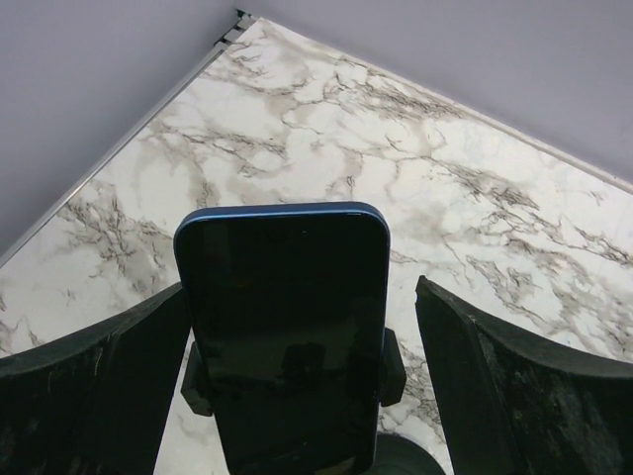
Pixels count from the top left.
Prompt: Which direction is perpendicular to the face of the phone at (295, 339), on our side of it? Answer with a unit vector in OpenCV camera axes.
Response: [0.05, 0.43, -0.90]

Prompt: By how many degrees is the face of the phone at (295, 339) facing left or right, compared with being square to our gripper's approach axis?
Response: Right by 3°

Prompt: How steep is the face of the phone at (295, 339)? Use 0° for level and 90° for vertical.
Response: 49°

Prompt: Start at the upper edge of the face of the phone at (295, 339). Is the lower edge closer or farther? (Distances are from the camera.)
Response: Farther

